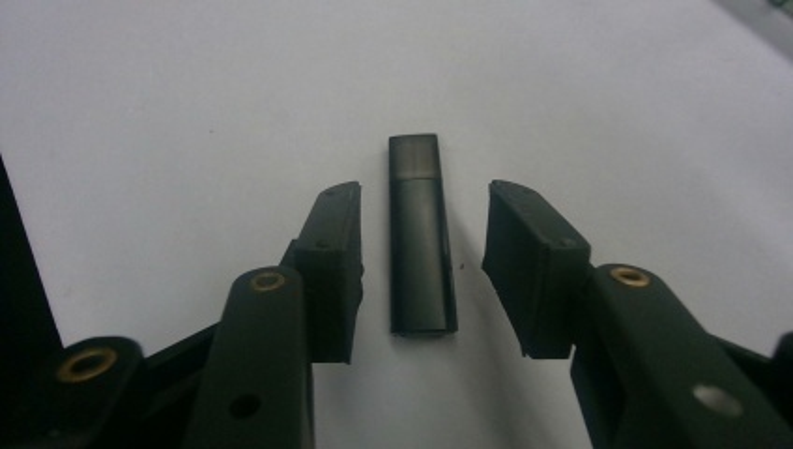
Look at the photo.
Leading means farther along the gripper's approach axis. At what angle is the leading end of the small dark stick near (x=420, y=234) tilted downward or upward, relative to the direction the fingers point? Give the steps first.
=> Ends: upper (x=414, y=134); lower (x=425, y=335)
Axis, lower to upper (right, down, forward): (-0.04, -0.96, 0.29)
Fingers: (-0.01, -0.31, 0.95)
Result: Up by 55 degrees
